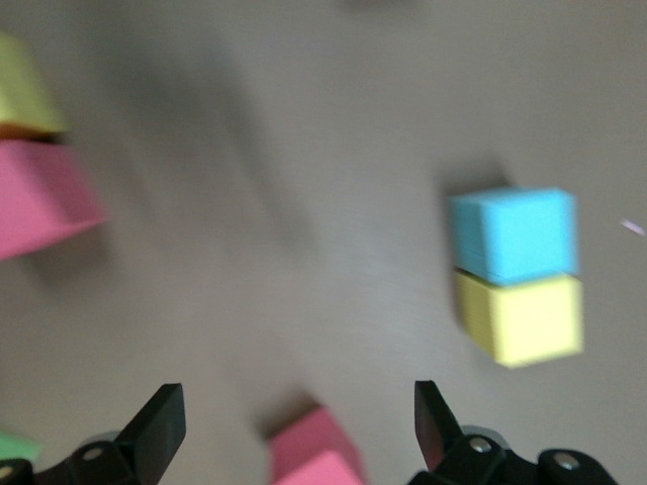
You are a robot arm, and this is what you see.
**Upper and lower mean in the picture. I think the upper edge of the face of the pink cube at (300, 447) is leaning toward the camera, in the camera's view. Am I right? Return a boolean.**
False

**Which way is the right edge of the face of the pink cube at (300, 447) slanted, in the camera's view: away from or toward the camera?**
Toward the camera

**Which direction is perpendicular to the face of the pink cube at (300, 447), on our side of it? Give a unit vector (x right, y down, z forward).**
(-0.52, -0.83, -0.21)

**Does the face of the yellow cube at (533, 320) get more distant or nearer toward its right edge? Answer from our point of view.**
More distant

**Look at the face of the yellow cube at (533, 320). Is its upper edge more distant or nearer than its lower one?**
Nearer

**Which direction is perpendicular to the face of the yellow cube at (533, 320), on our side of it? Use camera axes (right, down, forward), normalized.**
(0.10, 0.17, -0.98)

